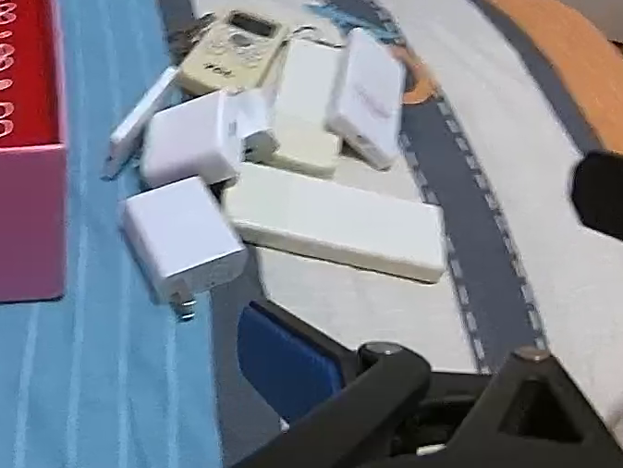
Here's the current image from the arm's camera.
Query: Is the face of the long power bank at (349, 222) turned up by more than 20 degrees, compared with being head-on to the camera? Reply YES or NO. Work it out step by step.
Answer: Normal (right, down, forward): (0.27, -0.61, -0.75)
Result: YES
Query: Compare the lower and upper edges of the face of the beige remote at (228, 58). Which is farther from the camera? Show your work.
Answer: Normal (right, down, forward): (0.29, -0.67, -0.69)
Result: the upper edge
